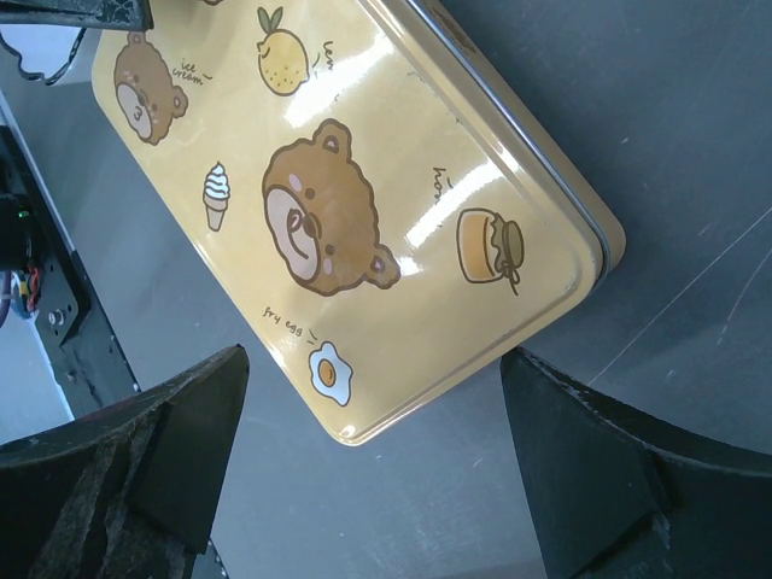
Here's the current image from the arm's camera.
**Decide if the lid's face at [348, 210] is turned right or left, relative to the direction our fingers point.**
Left

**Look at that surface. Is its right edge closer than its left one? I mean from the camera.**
Yes

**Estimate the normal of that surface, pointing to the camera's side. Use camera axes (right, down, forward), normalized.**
(-0.51, 0.23, -0.83)

